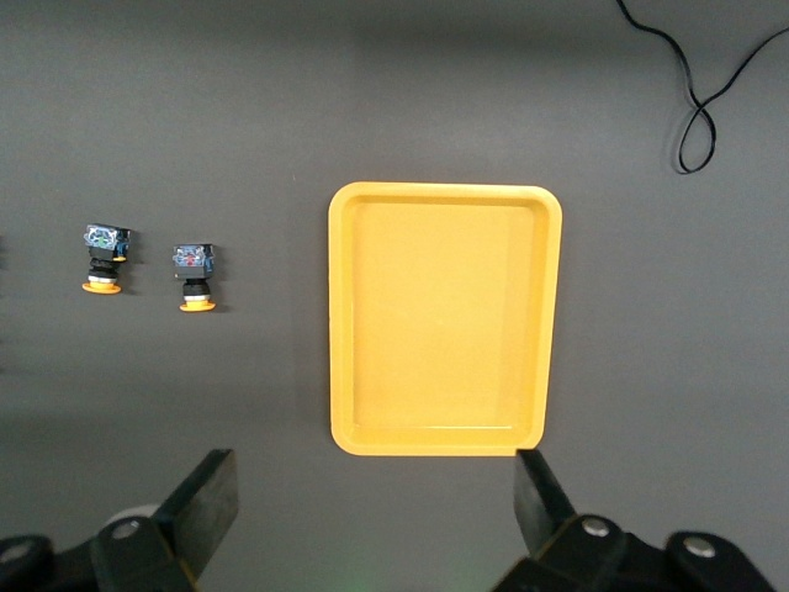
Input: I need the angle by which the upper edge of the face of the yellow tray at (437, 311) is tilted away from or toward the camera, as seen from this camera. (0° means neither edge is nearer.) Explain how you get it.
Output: Normal (right, down, forward): [0.01, 0.21, -0.98]
Result: 14 deg toward the camera
